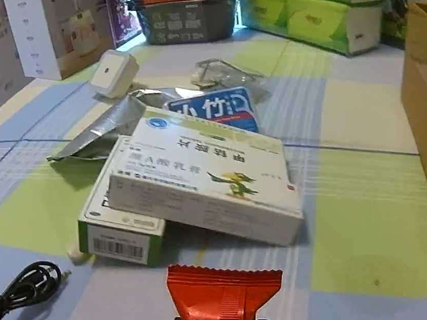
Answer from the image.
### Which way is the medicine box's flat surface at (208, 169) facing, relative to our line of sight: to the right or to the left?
right

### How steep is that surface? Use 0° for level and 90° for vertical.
20 degrees

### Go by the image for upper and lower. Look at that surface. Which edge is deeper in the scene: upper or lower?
upper

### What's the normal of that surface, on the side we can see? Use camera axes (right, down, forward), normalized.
(0.24, -0.83, -0.49)

